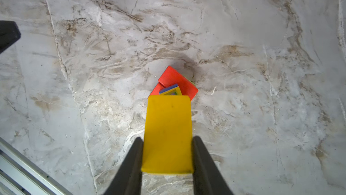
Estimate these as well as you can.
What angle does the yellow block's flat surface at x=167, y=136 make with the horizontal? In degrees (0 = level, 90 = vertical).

39°

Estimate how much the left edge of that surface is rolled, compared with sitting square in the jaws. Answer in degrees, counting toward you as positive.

-1

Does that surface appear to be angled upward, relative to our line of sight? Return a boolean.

true

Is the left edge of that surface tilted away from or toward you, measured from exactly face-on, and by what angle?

0°

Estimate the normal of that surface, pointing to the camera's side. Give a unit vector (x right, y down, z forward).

x=0.03, y=-0.42, z=-0.91

